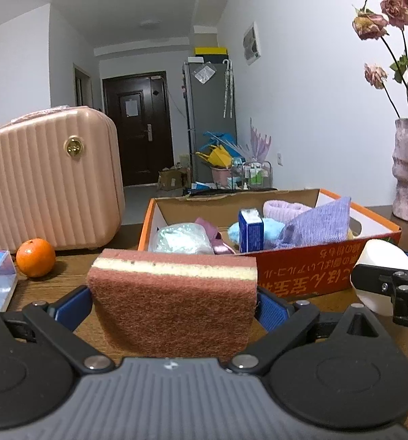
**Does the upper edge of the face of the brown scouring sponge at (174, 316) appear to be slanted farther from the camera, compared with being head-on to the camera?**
No

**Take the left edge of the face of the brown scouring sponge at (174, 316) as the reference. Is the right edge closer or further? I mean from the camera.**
Closer

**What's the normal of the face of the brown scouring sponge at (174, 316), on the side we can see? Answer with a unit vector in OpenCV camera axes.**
(-0.08, 0.34, -0.94)

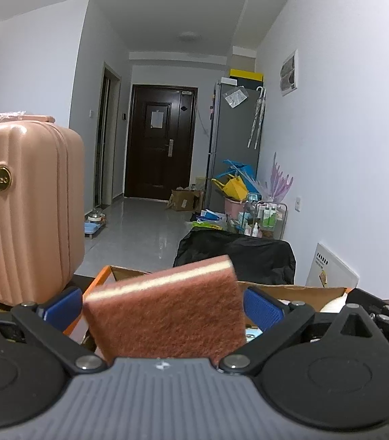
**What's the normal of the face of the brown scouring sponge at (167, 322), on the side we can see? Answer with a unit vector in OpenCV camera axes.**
(0.04, 0.21, -0.98)

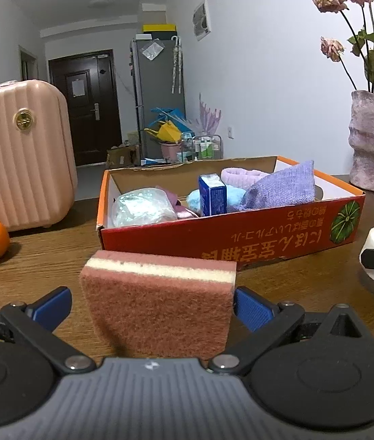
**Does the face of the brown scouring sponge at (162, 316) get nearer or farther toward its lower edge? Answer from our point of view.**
Farther

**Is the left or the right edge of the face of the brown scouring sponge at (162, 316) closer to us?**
The right edge

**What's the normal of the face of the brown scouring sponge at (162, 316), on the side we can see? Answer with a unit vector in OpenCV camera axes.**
(-0.17, 0.38, -0.91)

